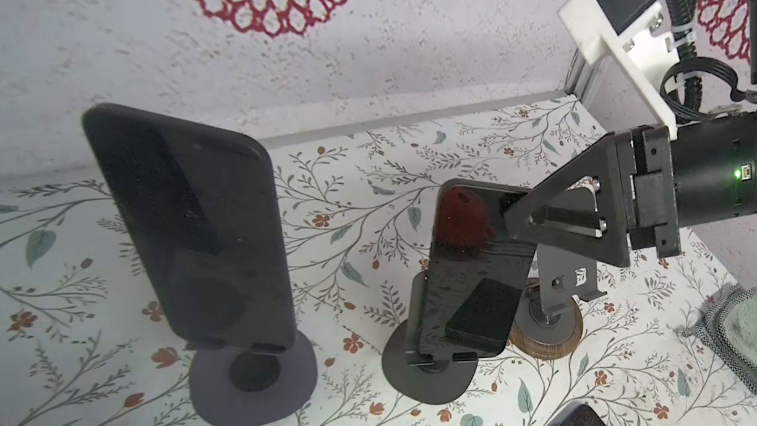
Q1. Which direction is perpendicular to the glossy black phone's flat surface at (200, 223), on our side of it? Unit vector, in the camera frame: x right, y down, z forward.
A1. (-0.16, 0.53, -0.83)

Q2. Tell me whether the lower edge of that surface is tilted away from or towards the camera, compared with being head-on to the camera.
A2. away

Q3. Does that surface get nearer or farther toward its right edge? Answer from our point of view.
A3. nearer

